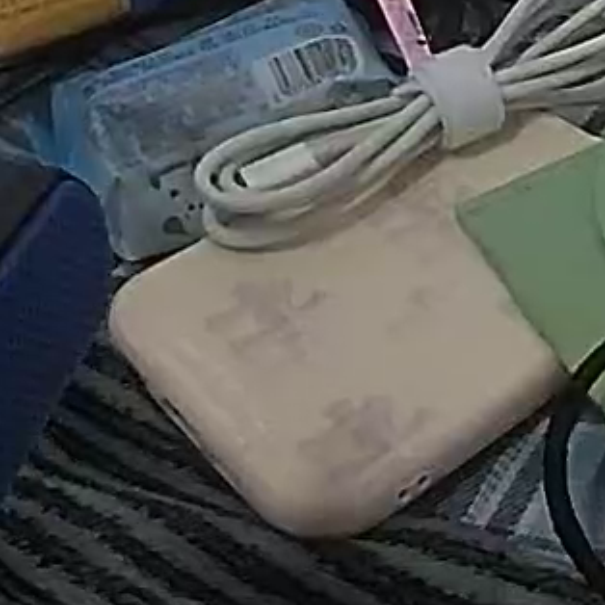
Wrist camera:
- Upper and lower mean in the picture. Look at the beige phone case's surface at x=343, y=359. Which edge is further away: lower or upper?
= upper
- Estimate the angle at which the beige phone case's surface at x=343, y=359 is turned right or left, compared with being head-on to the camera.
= left by 9 degrees
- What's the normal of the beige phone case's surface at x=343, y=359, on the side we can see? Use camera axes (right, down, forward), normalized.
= [-0.14, -0.68, -0.72]
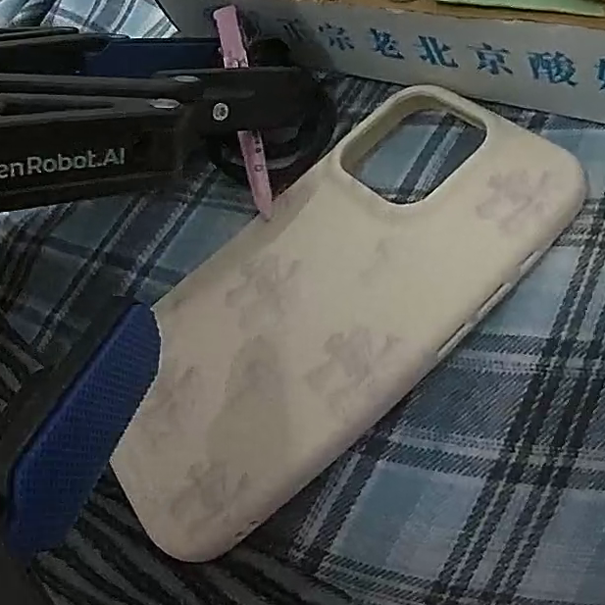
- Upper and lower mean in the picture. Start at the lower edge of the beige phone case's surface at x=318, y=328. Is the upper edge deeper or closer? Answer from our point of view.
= deeper
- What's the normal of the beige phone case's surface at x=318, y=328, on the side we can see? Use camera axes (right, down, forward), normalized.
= [-0.38, -0.47, -0.79]
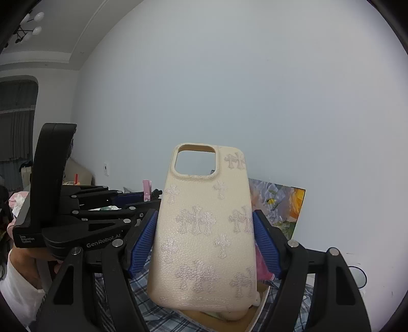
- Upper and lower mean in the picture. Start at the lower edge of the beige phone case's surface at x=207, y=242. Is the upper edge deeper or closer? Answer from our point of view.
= deeper
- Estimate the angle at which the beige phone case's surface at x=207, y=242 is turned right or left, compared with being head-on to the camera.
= right by 3 degrees
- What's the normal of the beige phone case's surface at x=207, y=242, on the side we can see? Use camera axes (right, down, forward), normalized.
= [0.03, -0.70, -0.71]
